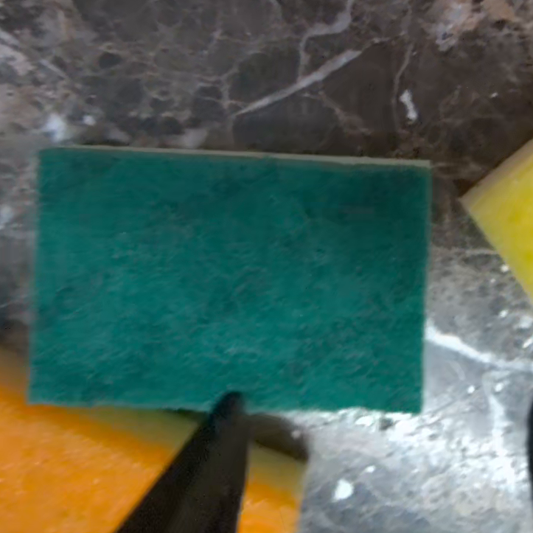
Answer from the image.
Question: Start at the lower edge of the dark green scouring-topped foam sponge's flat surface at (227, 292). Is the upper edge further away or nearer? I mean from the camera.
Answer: nearer

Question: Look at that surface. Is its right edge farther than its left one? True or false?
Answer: false

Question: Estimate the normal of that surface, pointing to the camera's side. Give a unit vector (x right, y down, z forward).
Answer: x=-0.20, y=0.27, z=-0.94

